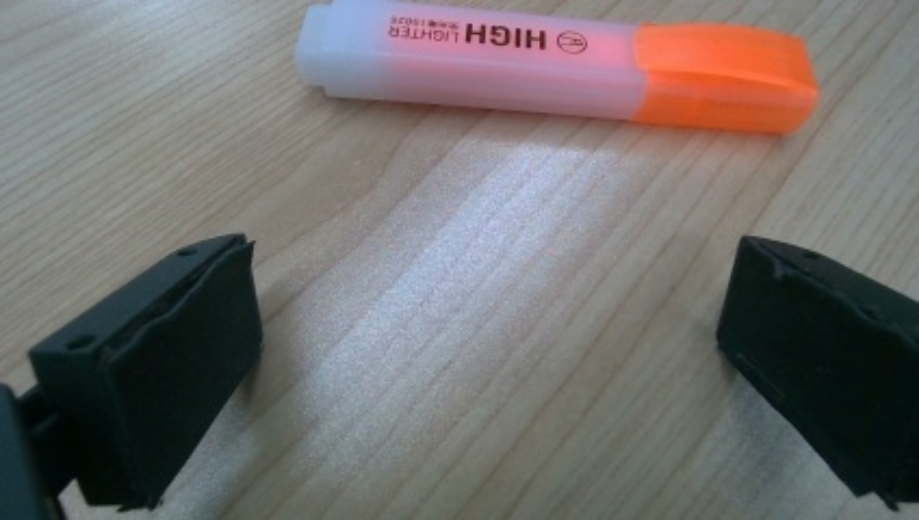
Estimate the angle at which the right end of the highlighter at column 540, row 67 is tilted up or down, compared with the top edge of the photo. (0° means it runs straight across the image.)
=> 4° down
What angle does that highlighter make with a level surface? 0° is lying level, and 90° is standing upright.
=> 0°
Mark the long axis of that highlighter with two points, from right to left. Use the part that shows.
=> column 821, row 87 and column 295, row 51
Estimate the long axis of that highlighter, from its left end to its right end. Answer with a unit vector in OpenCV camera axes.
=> [1.00, 0.07, 0.00]
